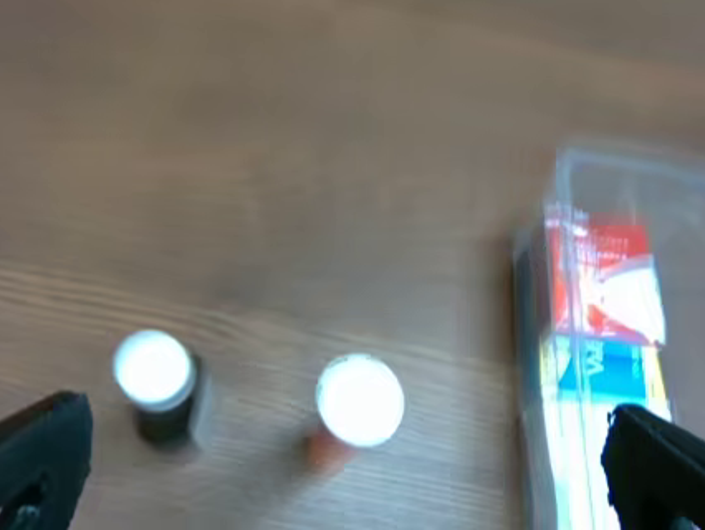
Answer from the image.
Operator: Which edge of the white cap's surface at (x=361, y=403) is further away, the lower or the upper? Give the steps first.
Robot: Normal (right, down, forward): (0.13, -0.41, -0.90)
Result: Upper.
